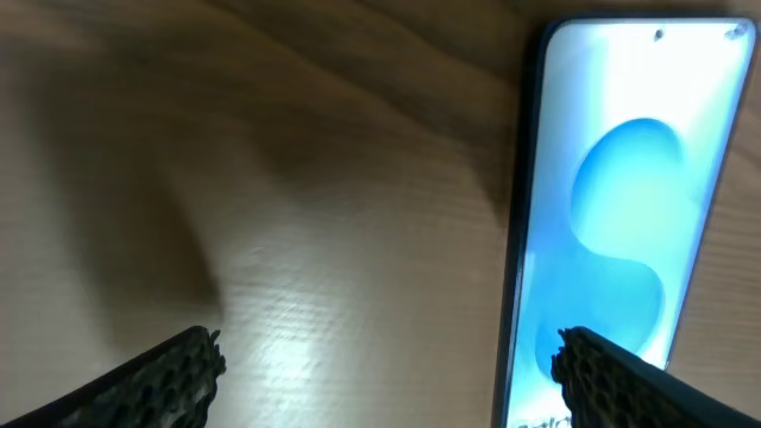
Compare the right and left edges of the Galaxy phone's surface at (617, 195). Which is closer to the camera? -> the left edge
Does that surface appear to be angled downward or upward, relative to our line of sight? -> downward
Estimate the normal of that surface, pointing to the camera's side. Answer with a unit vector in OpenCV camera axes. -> [0.24, 0.33, -0.91]
